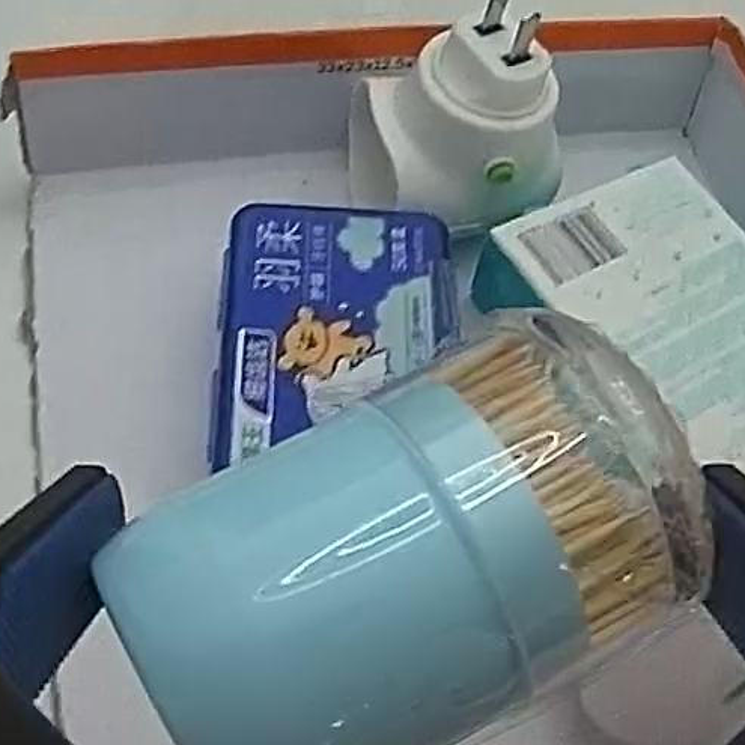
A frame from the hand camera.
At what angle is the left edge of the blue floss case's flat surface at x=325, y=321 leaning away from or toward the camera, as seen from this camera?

4° toward the camera

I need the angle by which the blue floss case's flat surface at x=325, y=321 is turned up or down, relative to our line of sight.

34° up

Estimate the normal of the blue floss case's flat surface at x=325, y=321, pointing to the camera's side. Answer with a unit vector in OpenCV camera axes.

[0.09, -0.53, -0.84]

